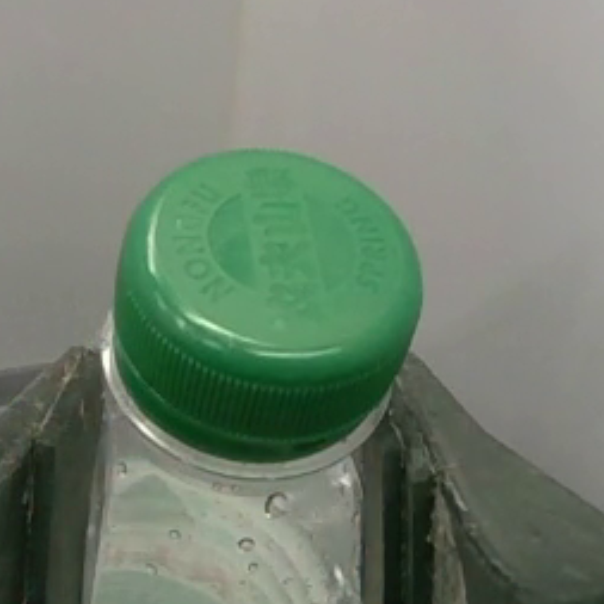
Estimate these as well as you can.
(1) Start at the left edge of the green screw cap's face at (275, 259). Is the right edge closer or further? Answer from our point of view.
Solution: further
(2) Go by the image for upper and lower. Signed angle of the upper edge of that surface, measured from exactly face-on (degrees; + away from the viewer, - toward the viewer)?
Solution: 40
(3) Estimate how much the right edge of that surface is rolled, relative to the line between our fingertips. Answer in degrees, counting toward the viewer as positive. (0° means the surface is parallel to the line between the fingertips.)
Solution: -7
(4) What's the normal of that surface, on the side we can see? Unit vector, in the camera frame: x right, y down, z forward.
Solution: (0.15, -0.60, -0.78)
